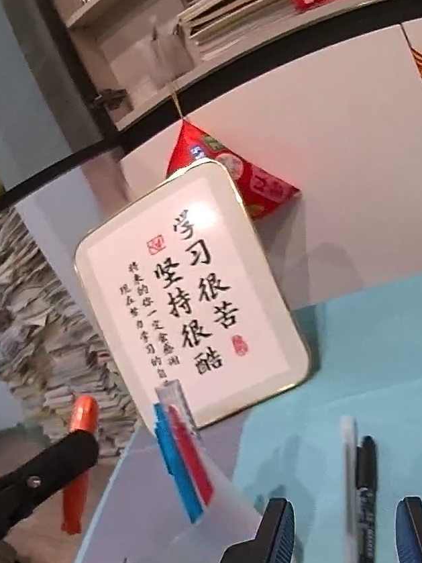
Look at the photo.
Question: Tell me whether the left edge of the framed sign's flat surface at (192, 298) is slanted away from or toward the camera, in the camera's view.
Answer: away from the camera

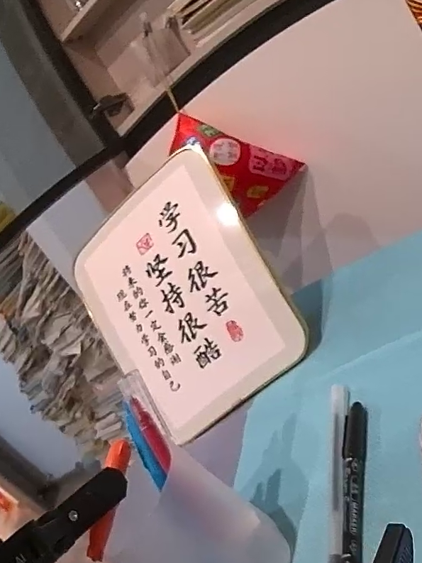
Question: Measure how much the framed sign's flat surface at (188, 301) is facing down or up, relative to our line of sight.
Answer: down by 5 degrees

